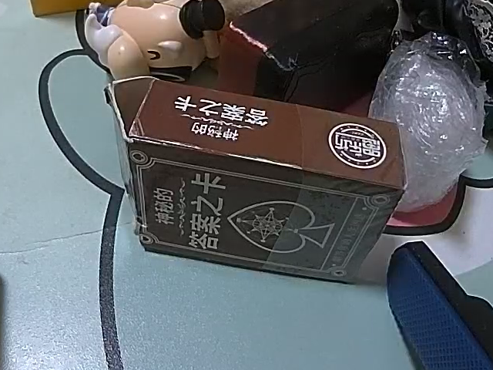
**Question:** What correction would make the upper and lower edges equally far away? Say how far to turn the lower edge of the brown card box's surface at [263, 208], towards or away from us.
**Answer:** Turn it towards us by 52°.

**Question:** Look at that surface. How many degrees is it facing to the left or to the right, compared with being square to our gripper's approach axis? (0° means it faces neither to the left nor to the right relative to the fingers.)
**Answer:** To the left by 13°.

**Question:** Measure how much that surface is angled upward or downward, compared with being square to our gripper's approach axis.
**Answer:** Downward by 26°.

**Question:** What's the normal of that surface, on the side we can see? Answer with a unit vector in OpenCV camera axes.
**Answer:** (-0.11, 0.75, -0.65)

